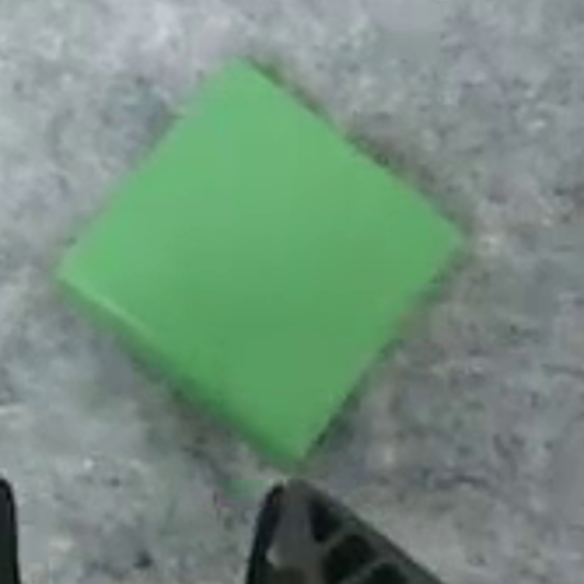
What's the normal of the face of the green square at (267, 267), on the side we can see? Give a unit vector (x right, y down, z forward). x=0.13, y=-0.20, z=-0.97
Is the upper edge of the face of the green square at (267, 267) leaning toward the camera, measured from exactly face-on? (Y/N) N
